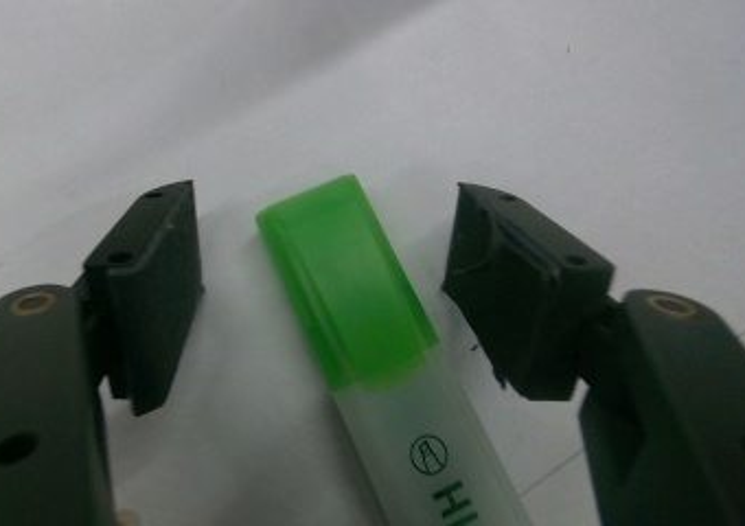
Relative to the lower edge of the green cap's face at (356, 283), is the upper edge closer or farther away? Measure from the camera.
farther away
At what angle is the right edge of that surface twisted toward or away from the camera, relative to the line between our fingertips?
away by 2 degrees
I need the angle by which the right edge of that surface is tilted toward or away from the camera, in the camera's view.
away by 9 degrees
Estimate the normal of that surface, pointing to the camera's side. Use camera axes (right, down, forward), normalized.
x=0.19, y=-0.23, z=-0.96
